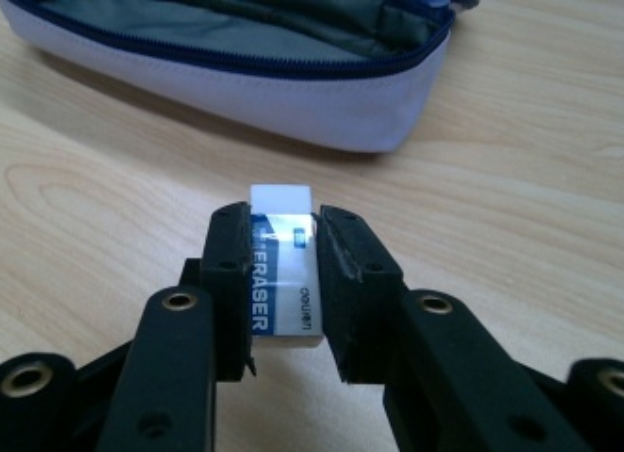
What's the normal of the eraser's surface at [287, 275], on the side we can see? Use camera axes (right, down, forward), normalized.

[0.14, -0.52, -0.84]

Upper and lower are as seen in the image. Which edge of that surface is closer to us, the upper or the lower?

Lower

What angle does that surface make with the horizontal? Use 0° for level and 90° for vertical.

6 deg

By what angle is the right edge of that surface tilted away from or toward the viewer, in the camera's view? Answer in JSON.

{"direction": "away", "degrees": 6}

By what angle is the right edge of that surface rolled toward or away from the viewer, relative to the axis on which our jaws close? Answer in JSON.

{"direction": "none", "degrees": 0}

